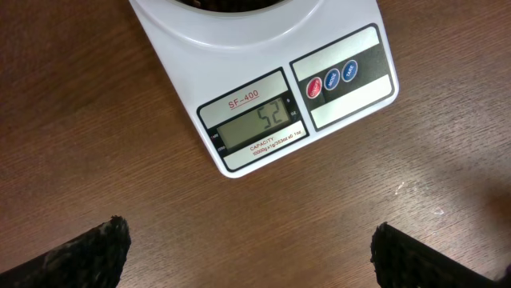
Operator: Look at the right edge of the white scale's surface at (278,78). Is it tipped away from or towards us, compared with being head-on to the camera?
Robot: Away
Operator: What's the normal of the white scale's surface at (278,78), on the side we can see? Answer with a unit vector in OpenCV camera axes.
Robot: (0.13, 0.27, -0.95)
